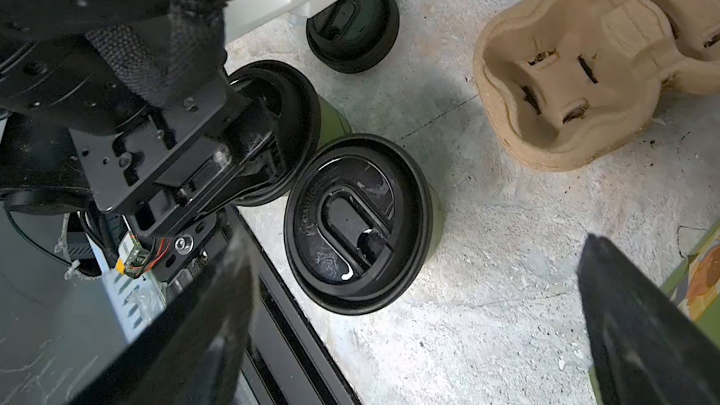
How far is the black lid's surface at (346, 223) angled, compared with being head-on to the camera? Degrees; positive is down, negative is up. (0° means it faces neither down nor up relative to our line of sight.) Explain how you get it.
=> Normal (right, down, forward): (-0.40, -0.06, -0.91)
Result: -2
